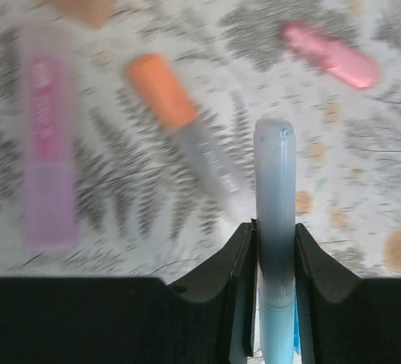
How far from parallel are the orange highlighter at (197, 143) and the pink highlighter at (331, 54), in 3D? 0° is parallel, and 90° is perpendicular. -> 36°.
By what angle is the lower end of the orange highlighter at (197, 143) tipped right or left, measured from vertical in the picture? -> 34° right.
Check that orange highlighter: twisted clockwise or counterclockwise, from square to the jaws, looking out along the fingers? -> Counterclockwise.
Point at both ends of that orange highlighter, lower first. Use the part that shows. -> (248, 219) and (139, 57)
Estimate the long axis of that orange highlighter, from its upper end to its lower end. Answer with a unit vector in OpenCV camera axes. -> (0.56, 0.81, 0.20)
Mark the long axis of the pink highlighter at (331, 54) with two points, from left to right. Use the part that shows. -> (284, 26) and (377, 81)
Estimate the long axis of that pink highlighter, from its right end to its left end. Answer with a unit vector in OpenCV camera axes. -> (-0.93, -0.33, -0.16)
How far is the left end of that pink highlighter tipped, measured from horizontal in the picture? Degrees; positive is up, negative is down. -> 30
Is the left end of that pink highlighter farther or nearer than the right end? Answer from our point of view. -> Nearer.
